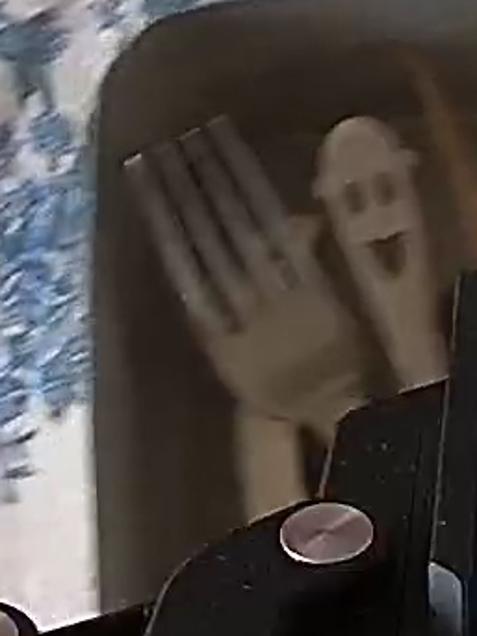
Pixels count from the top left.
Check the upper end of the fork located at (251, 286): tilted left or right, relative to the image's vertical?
left

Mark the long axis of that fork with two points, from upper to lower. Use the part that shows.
(176, 134) and (331, 436)

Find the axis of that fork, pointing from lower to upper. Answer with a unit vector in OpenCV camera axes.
x=-0.45, y=-0.89, z=-0.01

